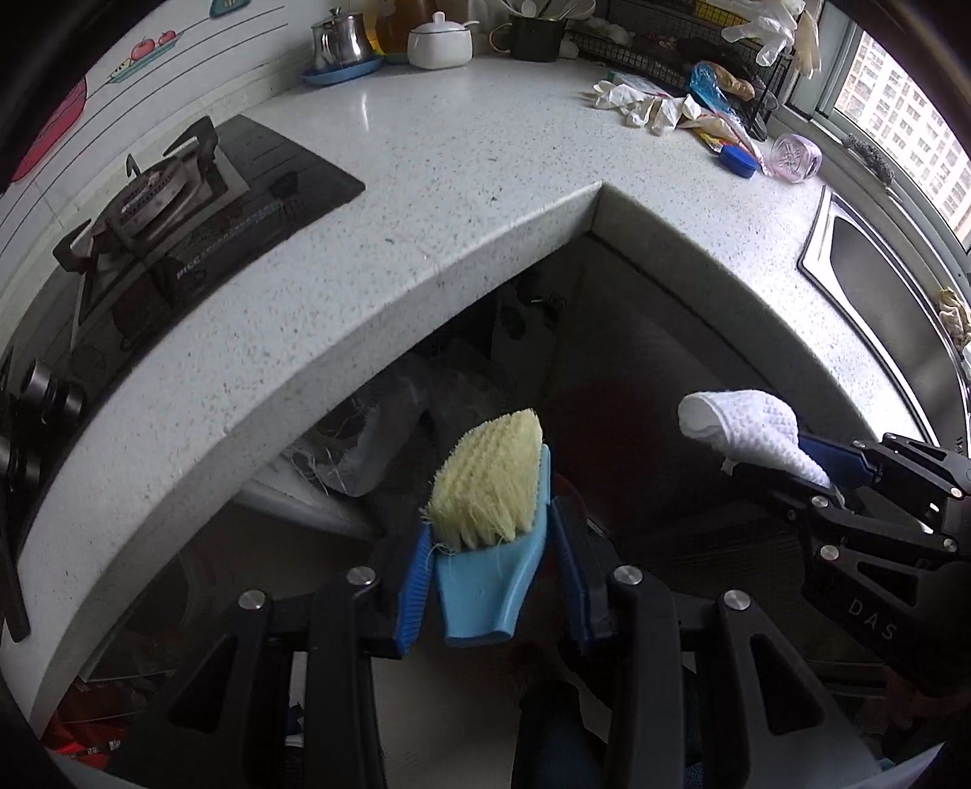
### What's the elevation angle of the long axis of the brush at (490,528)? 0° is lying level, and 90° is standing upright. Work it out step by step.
Ends: upper (506,407); lower (473,648)
Axis, lower to upper (right, down, forward): (0.14, -0.79, 0.59)
Up: (0.02, -0.43, -0.90)
Result: 11 deg.

